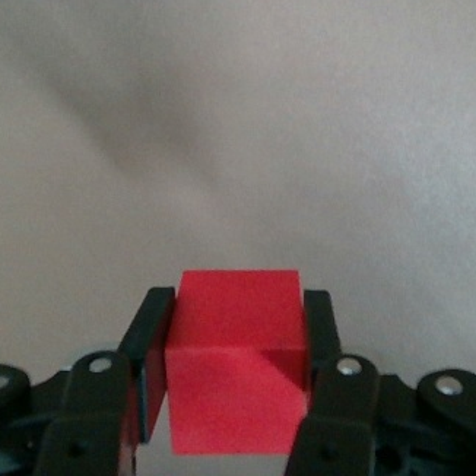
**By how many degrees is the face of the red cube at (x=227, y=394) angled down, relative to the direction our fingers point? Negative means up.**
6

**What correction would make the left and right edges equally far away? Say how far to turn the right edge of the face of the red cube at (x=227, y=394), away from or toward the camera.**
turn it 5° away from the camera

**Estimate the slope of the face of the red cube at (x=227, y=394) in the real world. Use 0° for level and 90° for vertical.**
4°

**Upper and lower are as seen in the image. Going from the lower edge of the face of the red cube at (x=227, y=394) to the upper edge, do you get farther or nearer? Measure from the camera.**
nearer

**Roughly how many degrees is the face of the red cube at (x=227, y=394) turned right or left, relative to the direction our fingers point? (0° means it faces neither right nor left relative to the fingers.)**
0°

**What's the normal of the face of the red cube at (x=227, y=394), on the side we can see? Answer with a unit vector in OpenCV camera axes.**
[-0.06, 0.37, -0.93]

